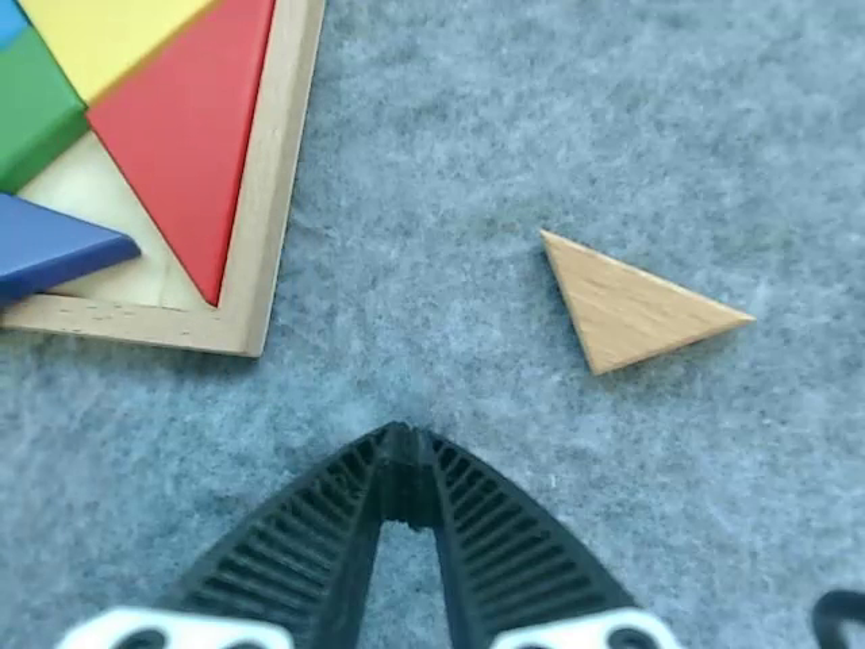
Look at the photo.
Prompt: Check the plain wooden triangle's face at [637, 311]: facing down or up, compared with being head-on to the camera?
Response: Up.

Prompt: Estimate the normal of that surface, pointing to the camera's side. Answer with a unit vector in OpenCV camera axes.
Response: x=-0.25, y=-0.13, z=-0.96

